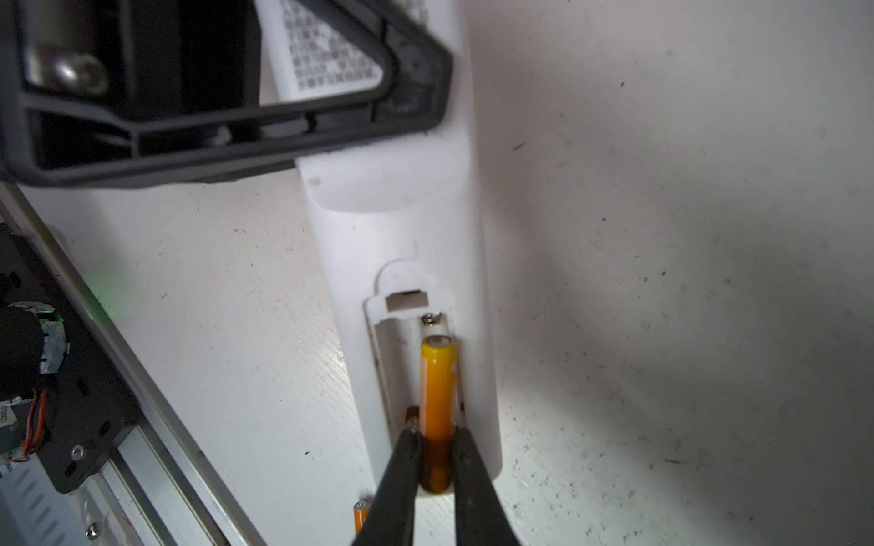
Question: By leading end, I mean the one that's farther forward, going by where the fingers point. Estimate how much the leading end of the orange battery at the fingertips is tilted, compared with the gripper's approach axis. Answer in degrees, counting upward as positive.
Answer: 70

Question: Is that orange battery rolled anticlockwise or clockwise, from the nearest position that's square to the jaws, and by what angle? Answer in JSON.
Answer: {"direction": "clockwise", "degrees": 3}

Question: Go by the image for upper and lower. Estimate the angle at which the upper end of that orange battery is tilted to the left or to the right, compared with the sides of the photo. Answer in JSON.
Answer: {"direction": "right", "degrees": 2}

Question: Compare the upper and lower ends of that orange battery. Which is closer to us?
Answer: upper

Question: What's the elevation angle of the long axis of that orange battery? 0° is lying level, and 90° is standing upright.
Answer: 14 degrees

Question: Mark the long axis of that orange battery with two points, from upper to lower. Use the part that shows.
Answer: (x=440, y=335) and (x=433, y=492)

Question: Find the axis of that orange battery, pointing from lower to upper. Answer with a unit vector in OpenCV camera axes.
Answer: (0.04, -0.99, -0.13)

